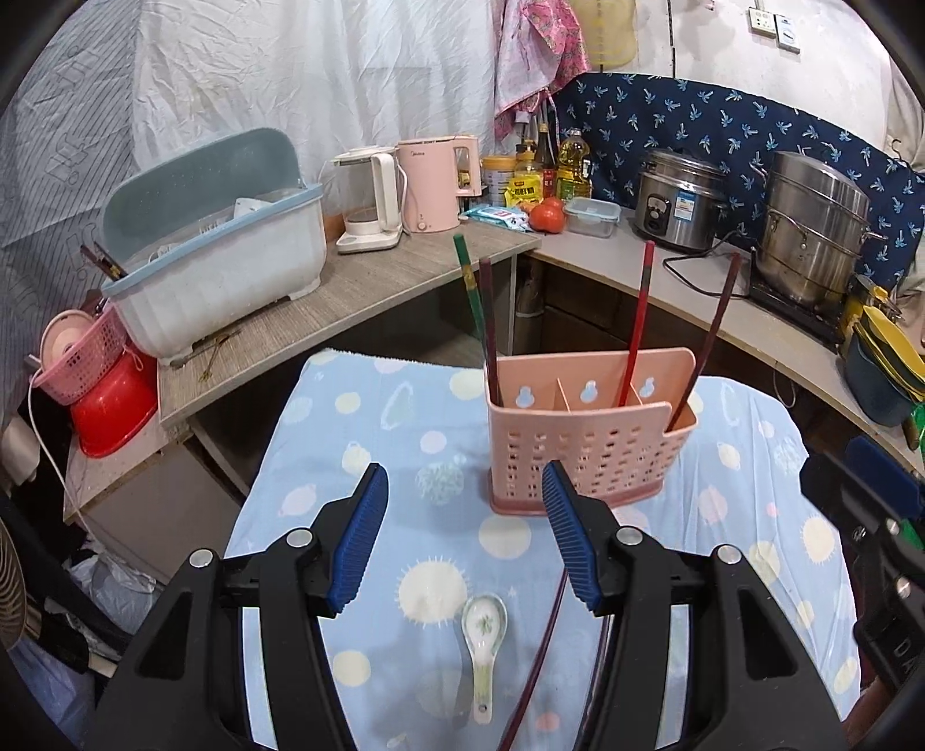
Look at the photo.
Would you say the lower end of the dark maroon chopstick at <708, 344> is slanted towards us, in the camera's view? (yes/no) no
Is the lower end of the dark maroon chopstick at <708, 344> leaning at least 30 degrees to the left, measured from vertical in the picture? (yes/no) no
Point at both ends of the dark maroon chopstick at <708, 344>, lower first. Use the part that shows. <667, 432> and <738, 252>
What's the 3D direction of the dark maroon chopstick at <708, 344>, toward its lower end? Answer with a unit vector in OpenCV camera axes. [-0.16, 0.86, 0.48]
